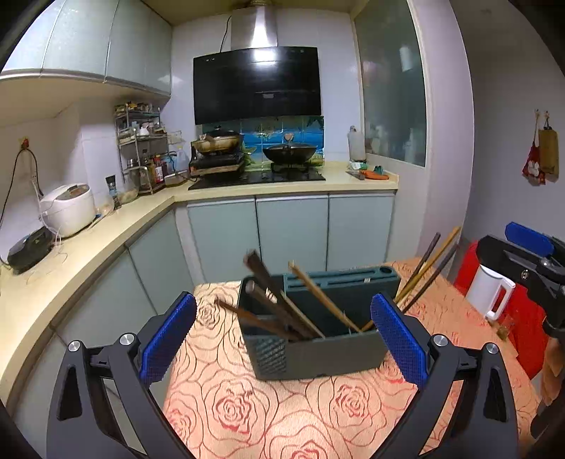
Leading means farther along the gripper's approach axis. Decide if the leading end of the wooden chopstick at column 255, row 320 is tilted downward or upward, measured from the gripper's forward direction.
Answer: downward
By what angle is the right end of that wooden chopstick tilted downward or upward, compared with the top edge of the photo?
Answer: downward by 26°
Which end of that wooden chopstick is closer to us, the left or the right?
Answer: the left end
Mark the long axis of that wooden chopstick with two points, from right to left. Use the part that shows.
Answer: column 297, row 339 and column 215, row 299
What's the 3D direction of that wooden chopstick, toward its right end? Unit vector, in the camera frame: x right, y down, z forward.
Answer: [0.52, 0.59, 0.62]
